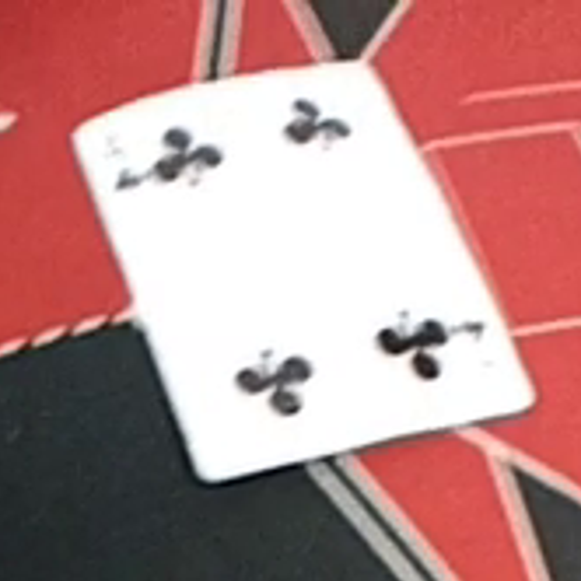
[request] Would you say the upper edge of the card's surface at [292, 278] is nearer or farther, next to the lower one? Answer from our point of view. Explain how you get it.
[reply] Normal (right, down, forward): x=0.03, y=-0.52, z=-0.86
Result: Farther.
